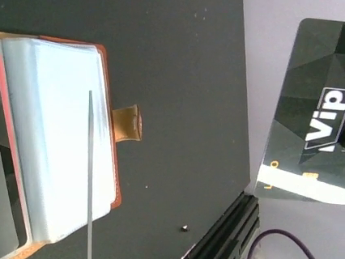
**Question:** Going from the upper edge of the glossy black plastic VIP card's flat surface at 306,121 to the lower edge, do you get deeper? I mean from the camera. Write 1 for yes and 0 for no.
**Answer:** 1

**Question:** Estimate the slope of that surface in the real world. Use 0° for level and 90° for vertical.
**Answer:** 67 deg

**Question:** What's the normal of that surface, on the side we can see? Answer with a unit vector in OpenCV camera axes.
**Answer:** [0.05, 0.23, -0.97]

